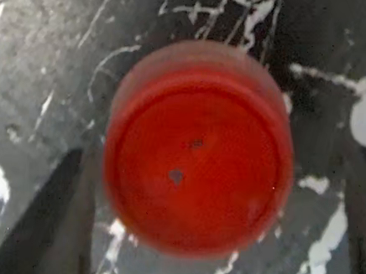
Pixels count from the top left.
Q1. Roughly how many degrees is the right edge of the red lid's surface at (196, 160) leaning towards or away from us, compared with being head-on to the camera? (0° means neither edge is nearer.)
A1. 3 degrees towards

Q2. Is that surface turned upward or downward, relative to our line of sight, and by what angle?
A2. 36 degrees down

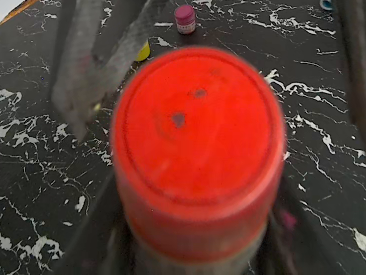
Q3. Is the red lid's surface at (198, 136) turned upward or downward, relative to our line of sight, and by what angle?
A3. 27 degrees up

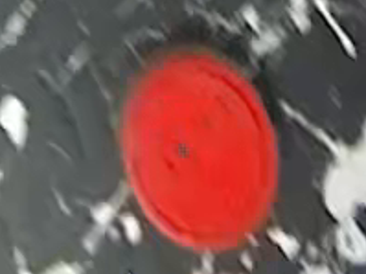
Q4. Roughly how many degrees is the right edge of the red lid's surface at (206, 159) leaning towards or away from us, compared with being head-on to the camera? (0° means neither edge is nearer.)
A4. 7 degrees away

